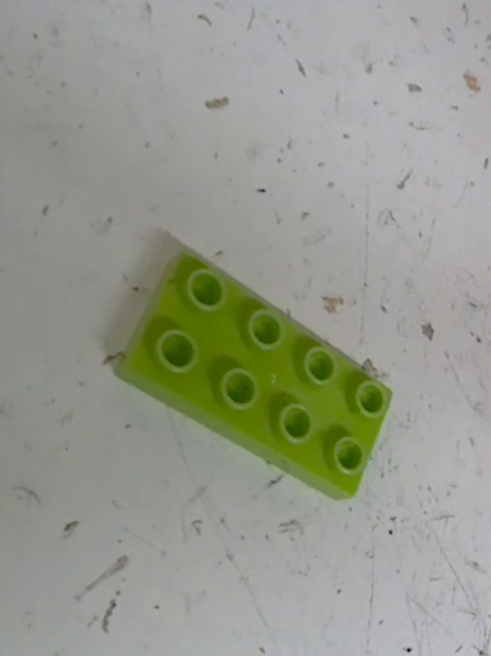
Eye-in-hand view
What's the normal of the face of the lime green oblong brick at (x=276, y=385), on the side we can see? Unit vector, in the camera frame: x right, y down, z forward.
x=0.37, y=-0.22, z=-0.90
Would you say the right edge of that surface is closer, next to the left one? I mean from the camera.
no
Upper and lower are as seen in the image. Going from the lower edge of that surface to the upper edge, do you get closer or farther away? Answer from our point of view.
farther away
